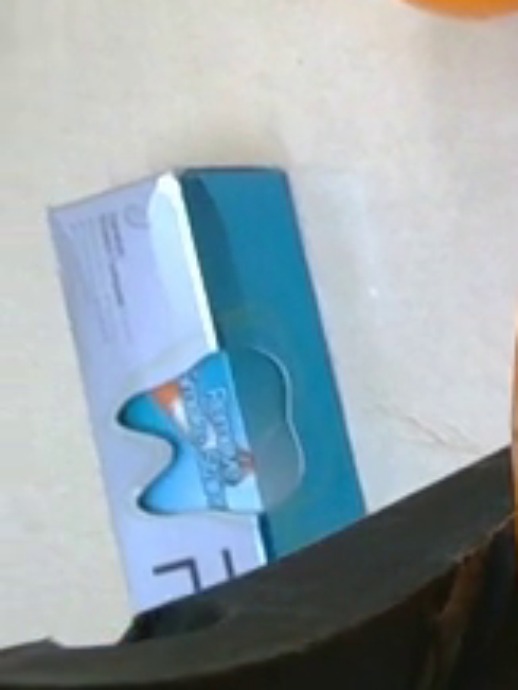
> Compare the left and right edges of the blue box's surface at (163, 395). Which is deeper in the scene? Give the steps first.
Normal (right, down, forward): (-0.63, 0.11, -0.77)
Result: Left
